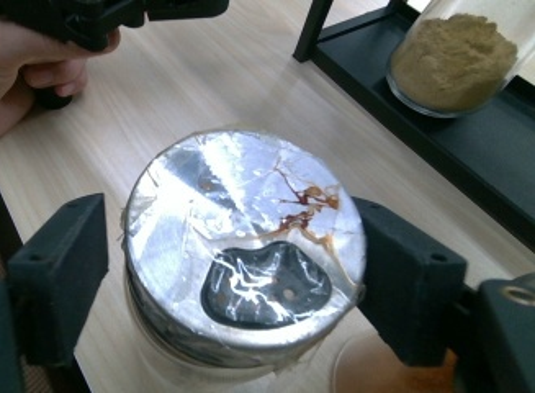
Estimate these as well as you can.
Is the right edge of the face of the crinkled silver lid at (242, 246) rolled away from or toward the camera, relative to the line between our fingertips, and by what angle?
away by 4 degrees
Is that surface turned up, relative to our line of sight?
yes
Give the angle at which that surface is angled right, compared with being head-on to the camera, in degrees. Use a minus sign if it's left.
14
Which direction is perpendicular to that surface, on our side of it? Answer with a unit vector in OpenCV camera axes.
x=0.27, y=-0.47, z=-0.84
